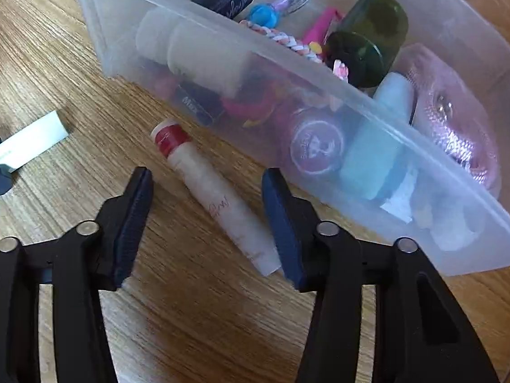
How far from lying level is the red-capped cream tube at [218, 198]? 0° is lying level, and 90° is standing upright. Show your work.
Ends: upper [159, 123]; lower [279, 270]
Axis, lower to upper (right, down, forward): x=-0.65, y=-0.76, z=0.04
Up: x=0.22, y=-0.24, z=-0.94
Result: 1 degree

